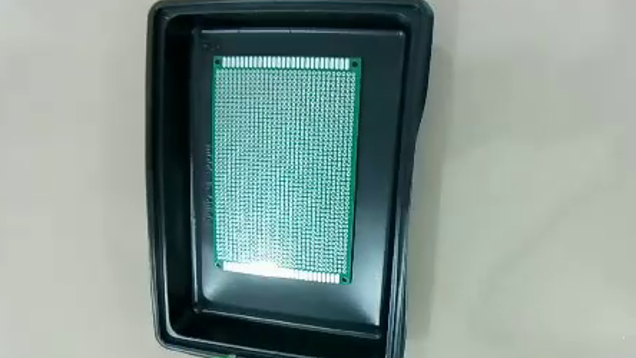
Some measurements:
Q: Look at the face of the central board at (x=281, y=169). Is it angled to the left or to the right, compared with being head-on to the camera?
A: Left.
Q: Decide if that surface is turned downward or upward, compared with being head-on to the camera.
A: Down.
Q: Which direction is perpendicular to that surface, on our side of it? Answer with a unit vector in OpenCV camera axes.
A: (-0.24, 0.18, -0.95)
